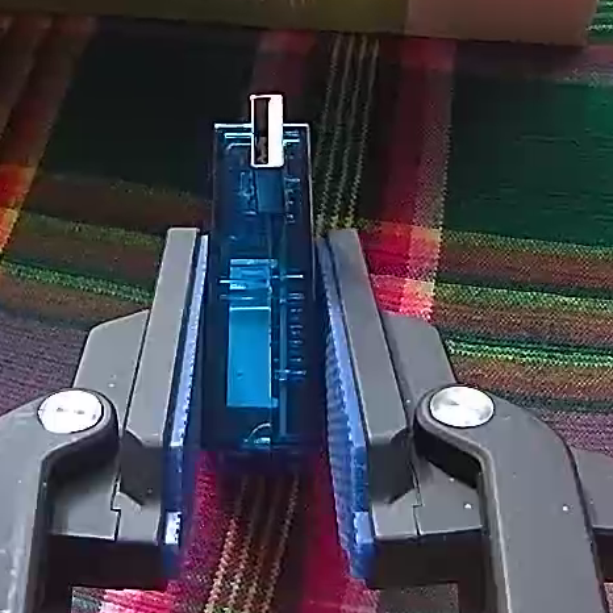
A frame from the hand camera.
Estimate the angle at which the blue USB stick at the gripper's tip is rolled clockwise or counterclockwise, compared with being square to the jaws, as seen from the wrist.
1 degree CCW
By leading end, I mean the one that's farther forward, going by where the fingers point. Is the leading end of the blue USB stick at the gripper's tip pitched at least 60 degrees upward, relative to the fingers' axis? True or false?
false
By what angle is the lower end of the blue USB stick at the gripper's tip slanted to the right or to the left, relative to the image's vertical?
1 degree right
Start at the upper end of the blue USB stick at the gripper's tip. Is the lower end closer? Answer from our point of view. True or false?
true
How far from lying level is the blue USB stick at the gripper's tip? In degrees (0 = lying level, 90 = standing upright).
11 degrees
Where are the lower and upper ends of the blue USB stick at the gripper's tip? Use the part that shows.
(262, 459) and (258, 95)
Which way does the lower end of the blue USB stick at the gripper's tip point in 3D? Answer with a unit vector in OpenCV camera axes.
(0.03, 0.98, -0.18)
